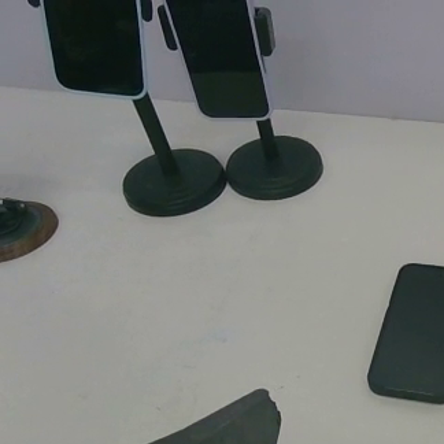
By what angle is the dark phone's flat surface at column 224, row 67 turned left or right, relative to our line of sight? 17° left
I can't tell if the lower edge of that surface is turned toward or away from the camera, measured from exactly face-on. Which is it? away
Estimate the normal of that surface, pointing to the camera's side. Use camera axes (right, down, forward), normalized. (-0.26, 0.61, -0.75)
